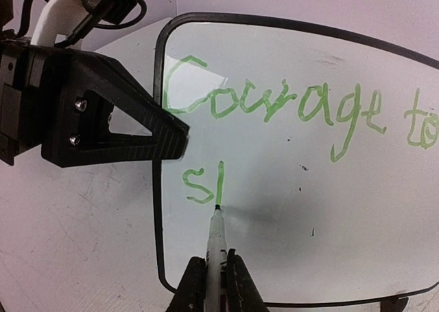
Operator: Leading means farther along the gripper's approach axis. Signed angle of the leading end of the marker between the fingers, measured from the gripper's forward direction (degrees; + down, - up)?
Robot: 16
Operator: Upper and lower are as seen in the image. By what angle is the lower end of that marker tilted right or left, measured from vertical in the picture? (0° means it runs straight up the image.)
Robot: 1° left.
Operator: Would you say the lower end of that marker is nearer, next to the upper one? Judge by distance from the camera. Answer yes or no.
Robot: Yes.
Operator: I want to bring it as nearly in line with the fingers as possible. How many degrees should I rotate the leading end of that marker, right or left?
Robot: Turn it 1° left.
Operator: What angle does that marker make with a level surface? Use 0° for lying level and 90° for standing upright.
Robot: 38°.
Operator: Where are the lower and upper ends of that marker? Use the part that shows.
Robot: [215, 311] and [217, 205]
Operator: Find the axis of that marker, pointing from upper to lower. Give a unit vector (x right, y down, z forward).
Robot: (0.00, 0.22, -0.97)
